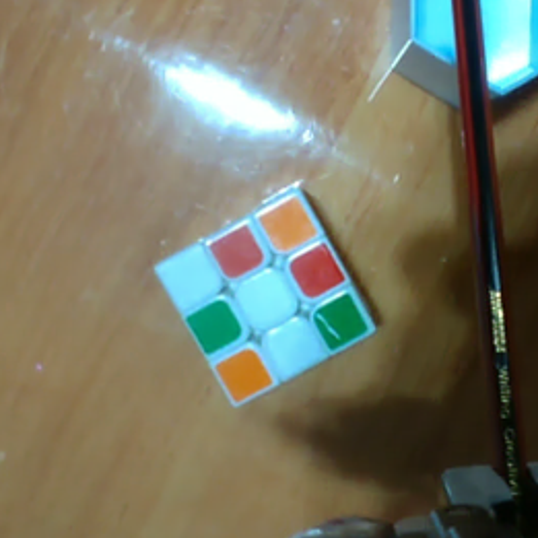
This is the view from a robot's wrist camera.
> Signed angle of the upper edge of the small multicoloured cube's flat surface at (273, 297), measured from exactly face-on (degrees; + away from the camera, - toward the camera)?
-7
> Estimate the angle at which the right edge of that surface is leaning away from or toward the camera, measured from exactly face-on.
2° toward
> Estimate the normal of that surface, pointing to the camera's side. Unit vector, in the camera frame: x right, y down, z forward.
x=-0.04, y=0.09, z=-0.99
